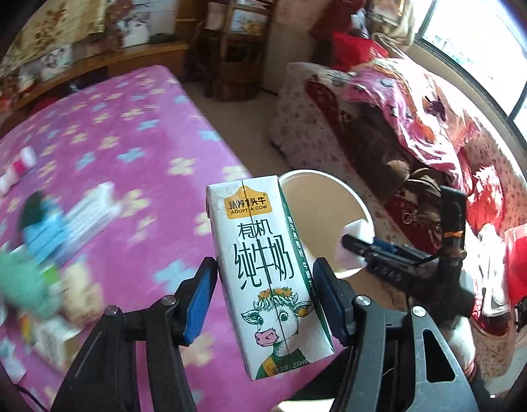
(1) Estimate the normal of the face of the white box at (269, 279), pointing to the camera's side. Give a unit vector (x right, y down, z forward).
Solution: [0.09, -0.48, -0.87]
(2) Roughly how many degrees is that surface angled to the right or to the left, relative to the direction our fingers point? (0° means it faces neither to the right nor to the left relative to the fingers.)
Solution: right by 6°
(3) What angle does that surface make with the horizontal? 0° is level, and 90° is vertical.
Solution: 12°
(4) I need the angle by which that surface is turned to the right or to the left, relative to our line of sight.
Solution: right by 7°
